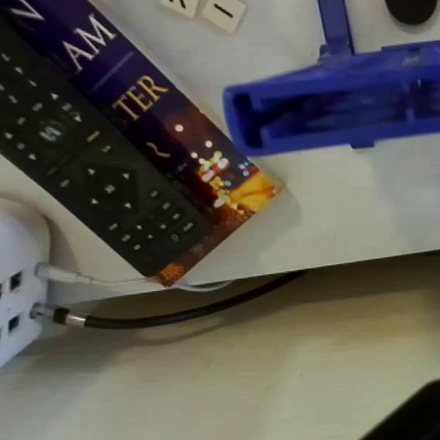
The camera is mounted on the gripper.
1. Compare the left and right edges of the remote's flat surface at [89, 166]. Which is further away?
The left edge.
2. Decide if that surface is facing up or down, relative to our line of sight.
Down.
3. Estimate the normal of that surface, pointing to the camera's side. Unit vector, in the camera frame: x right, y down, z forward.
(-0.25, 0.31, -0.92)
